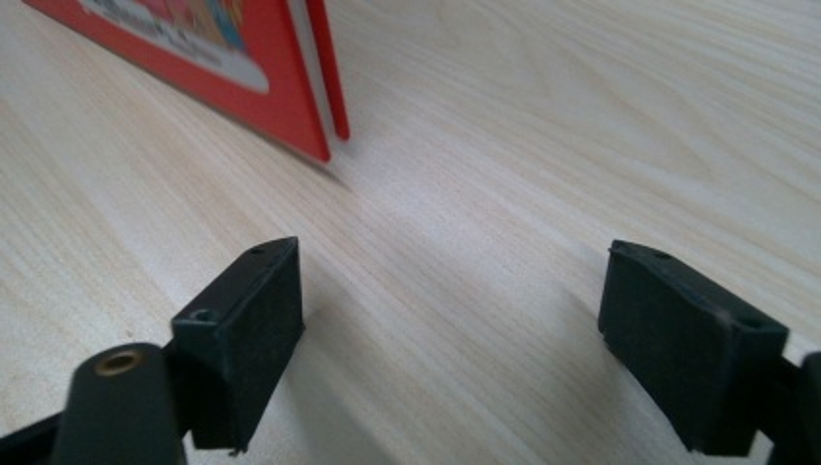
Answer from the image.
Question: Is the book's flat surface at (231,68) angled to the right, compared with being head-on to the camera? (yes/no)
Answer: no

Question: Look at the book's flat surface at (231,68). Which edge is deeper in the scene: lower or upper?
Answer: lower

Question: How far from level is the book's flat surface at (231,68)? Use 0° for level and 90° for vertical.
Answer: 84°

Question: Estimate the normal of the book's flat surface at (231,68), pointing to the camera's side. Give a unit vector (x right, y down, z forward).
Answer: (-0.57, 0.65, -0.50)

